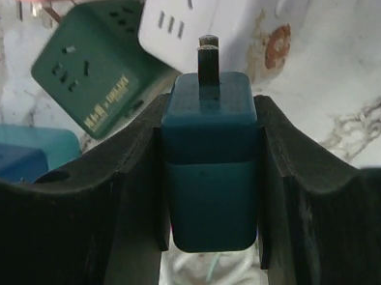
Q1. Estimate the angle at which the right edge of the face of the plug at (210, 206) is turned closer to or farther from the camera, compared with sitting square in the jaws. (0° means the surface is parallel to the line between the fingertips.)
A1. 2° farther

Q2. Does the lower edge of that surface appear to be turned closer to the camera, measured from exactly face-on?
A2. no

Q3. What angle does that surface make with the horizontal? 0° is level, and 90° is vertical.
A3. 18°

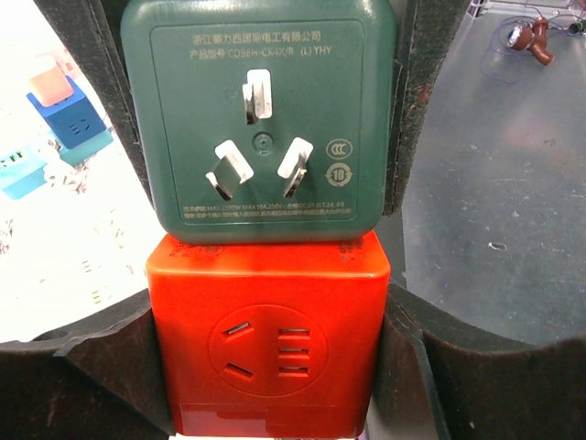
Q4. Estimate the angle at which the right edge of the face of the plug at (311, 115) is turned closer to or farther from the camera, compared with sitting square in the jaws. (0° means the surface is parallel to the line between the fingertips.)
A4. 0°

